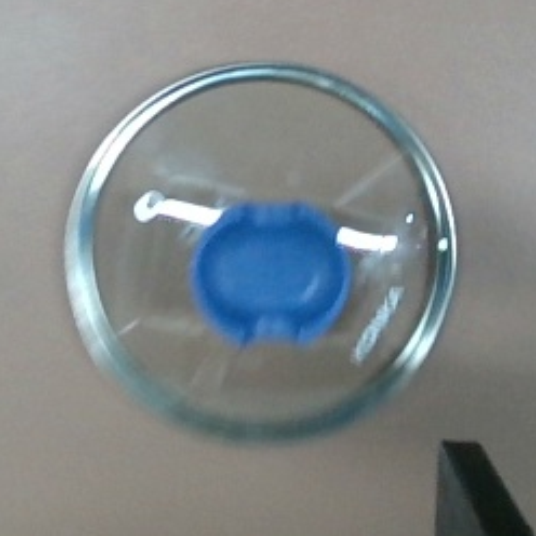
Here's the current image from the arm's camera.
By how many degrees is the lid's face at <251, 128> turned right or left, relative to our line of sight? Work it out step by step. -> Normal (right, down, forward): [0.05, 0.15, -0.99]
Result: 2 deg right
